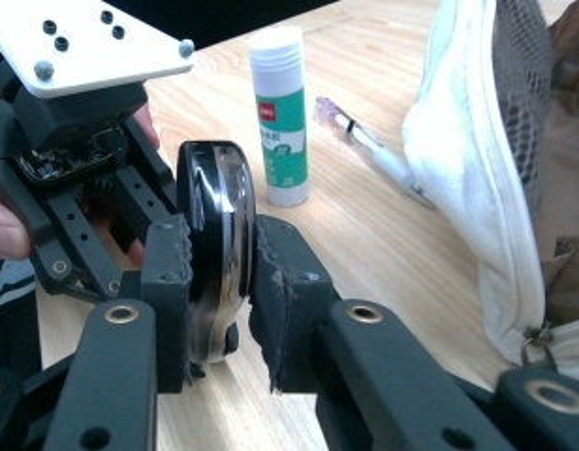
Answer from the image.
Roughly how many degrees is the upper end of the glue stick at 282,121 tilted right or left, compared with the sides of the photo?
Left by 5 degrees
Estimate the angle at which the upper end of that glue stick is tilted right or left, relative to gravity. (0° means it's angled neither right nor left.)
Right by 1 degree
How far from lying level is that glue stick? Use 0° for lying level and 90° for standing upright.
89 degrees
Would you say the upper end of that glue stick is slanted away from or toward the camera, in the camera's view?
Toward
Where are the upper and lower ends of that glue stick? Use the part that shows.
274,28 and 289,206
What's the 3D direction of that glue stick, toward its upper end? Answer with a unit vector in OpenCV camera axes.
[-0.06, -0.75, -0.66]
